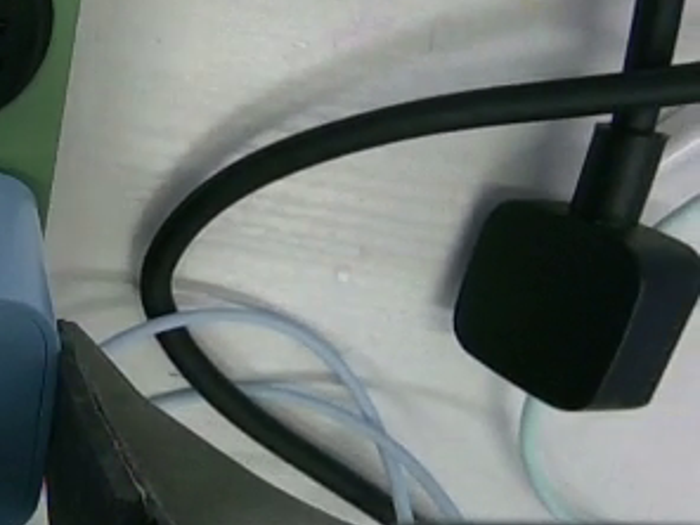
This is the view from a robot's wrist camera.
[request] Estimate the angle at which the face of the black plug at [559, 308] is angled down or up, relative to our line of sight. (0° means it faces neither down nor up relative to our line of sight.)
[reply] down by 5°
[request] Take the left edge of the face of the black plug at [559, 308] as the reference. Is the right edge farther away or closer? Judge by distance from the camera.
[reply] closer
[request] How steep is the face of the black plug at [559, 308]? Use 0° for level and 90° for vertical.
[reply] 62°
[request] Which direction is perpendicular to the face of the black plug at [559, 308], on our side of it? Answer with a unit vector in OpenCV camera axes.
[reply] (-0.65, 0.04, -0.75)
